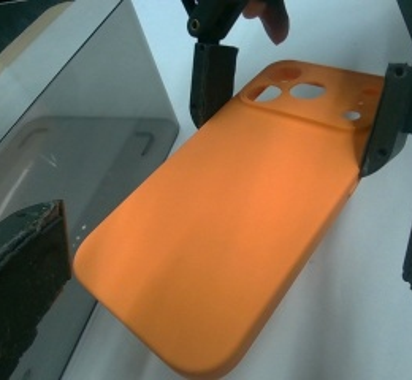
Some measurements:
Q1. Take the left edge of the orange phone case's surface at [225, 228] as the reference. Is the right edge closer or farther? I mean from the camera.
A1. closer

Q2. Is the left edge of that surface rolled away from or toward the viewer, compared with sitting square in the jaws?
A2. away from the viewer

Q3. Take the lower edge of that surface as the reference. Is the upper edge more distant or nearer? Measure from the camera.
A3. more distant

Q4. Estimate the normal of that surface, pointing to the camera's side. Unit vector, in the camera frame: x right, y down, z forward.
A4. x=-0.22, y=-0.62, z=-0.75

